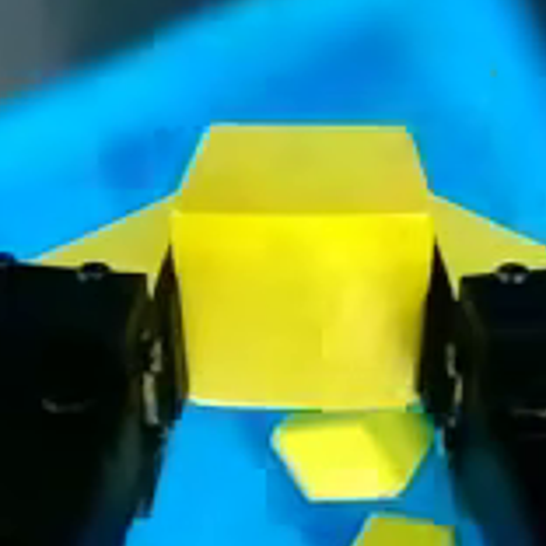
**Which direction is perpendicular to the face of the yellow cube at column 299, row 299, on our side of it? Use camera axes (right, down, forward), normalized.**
x=-0.09, y=0.44, z=-0.90

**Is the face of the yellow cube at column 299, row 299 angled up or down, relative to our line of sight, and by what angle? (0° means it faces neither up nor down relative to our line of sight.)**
down by 28°

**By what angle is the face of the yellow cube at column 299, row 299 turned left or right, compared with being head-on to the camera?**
left by 4°

